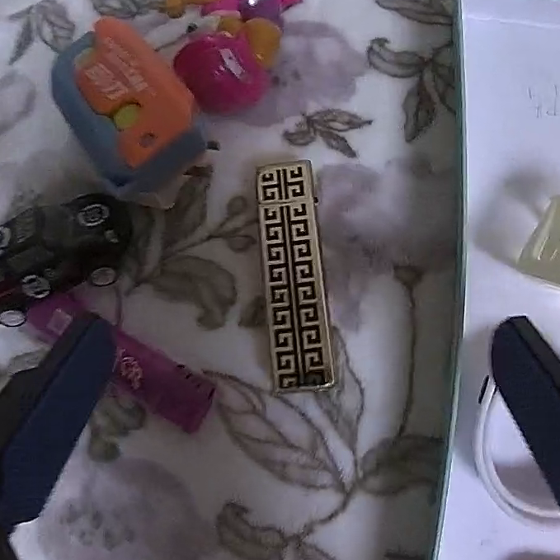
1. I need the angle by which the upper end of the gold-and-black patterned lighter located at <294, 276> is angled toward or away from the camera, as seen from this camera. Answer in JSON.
{"direction": "away", "degrees": 15}
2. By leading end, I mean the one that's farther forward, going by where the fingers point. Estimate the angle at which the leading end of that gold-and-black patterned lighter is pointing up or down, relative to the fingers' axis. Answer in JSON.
{"direction": "up", "degrees": 50}
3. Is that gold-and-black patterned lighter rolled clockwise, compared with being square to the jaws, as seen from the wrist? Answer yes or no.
No.
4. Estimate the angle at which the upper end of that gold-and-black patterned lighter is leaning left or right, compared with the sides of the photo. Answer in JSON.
{"direction": "left", "degrees": 6}
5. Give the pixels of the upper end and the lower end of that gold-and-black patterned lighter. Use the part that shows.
<282, 162> and <307, 390>
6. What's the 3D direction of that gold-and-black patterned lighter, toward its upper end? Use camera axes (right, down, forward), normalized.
(-0.09, -0.97, 0.24)
